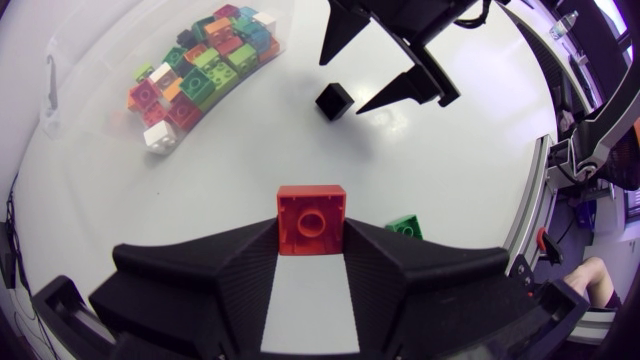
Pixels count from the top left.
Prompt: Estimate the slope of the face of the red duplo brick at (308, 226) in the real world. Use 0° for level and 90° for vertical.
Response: 20°.

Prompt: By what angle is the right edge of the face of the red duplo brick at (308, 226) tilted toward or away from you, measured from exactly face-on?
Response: 1° away.

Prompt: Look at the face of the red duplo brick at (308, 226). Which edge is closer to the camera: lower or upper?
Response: Upper.

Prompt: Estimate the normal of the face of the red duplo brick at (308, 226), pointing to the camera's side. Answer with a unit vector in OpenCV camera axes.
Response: [0.06, 0.17, -0.98]

